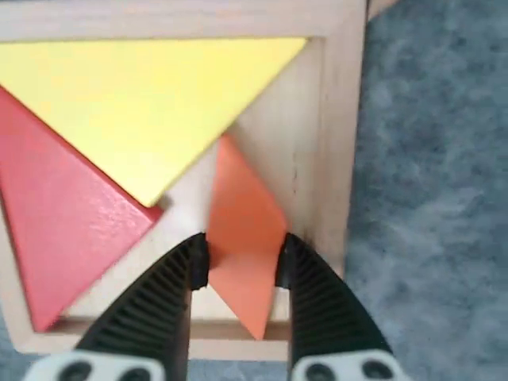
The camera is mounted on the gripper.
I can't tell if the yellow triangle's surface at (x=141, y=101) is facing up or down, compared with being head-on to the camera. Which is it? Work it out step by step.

Normal (right, down, forward): x=-0.04, y=0.38, z=-0.92
Result: Down

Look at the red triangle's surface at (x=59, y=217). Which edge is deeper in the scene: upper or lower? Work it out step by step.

Normal (right, down, forward): x=-0.05, y=0.37, z=-0.93
Result: The lower edge

